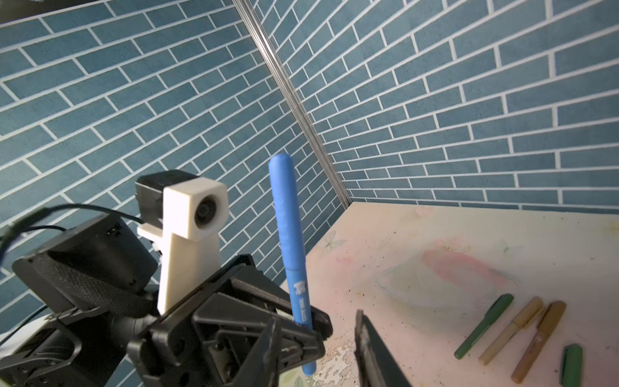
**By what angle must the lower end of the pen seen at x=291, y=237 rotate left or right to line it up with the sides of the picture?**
Turn it 9° left

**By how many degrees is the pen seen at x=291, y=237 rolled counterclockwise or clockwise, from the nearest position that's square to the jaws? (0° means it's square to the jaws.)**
6° counterclockwise

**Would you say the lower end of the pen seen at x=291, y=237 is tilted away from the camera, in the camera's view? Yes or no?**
Yes

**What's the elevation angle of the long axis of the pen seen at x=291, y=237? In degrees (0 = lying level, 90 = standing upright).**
66°

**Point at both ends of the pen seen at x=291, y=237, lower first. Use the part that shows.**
x=305, y=330 and x=278, y=154

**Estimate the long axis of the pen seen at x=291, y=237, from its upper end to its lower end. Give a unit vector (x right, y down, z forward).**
[0.11, 0.94, 0.32]

